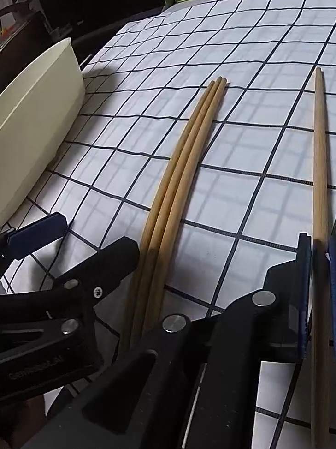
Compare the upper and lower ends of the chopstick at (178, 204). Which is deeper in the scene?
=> upper
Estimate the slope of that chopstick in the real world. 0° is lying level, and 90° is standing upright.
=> 1 degree
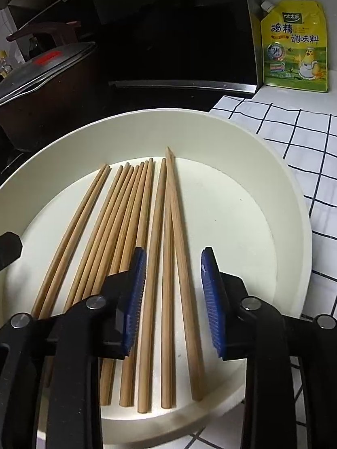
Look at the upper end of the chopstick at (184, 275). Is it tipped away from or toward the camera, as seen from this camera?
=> away
